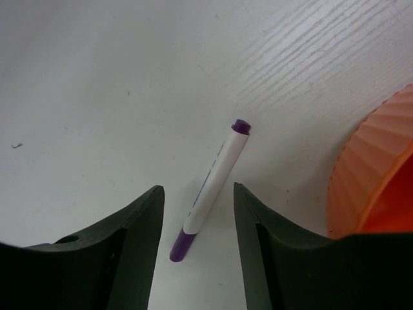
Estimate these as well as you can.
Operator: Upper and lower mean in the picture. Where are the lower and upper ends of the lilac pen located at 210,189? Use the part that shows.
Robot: 174,261 and 245,121
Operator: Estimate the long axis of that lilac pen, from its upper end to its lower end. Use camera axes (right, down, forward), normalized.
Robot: [-0.41, 0.86, 0.29]
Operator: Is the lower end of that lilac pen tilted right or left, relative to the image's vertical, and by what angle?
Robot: 27 degrees left.
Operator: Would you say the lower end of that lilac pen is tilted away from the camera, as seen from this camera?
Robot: Yes.
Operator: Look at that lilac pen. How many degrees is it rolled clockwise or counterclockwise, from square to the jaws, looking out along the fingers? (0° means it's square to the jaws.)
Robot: 29 degrees clockwise.
